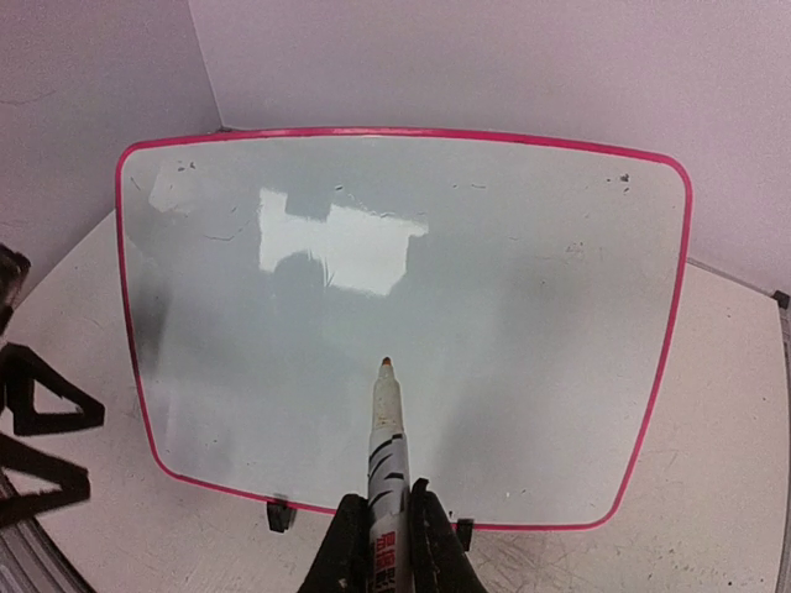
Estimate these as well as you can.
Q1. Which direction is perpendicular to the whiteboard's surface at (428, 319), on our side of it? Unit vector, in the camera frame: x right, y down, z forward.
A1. [-0.07, 0.29, -0.96]

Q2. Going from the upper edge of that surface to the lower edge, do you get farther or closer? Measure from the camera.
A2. farther

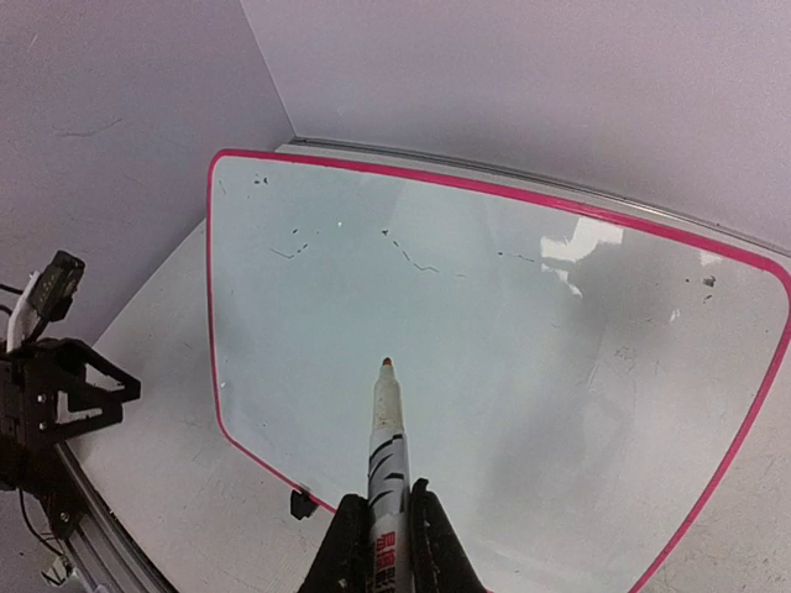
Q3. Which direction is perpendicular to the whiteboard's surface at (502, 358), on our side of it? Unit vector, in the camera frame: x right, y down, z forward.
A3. [-0.52, 0.24, -0.82]

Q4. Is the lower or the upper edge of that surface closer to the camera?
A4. upper

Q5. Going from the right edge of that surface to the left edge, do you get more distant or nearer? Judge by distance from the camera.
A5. more distant

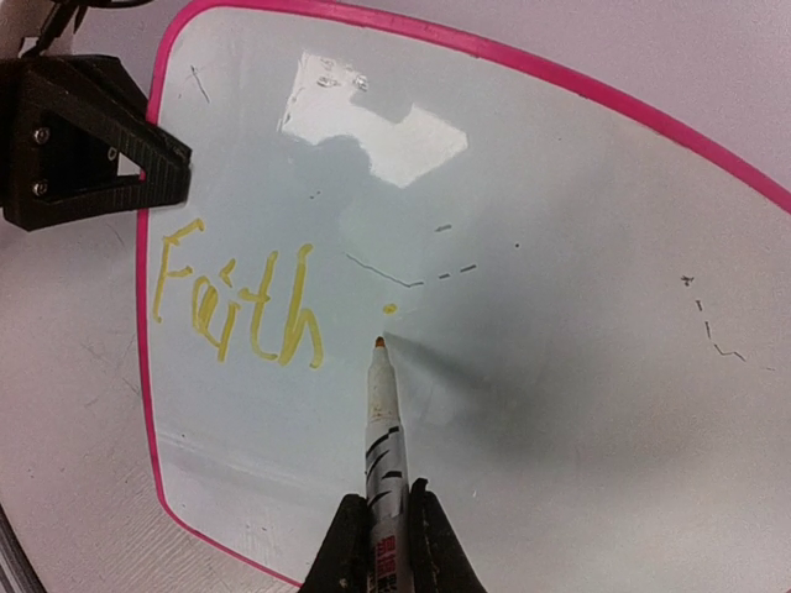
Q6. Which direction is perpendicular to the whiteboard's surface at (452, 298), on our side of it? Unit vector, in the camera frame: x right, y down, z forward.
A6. [-0.23, 0.40, -0.89]

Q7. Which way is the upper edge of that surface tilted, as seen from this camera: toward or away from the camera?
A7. toward

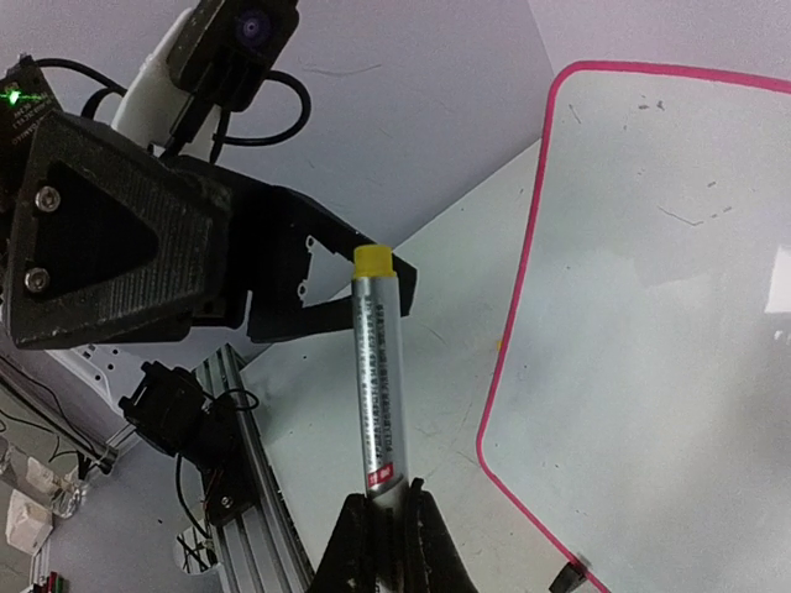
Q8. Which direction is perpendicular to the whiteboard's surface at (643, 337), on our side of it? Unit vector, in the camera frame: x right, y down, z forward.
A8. [-0.87, 0.10, -0.48]

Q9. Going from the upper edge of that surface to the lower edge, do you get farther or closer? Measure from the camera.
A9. farther

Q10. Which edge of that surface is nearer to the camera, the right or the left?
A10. right

